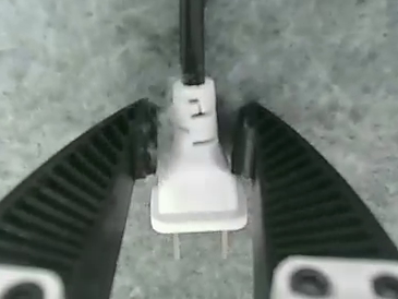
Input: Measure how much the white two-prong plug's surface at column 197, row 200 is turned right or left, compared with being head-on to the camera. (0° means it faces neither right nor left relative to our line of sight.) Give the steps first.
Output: Normal (right, down, forward): (-0.01, 0.29, -0.96)
Result: left by 1 degree
